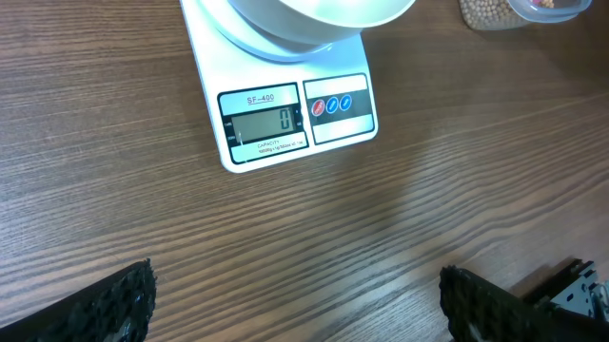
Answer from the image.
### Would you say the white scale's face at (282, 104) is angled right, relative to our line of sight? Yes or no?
yes

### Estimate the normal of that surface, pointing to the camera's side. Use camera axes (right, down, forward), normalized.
(0.44, 0.04, -0.90)

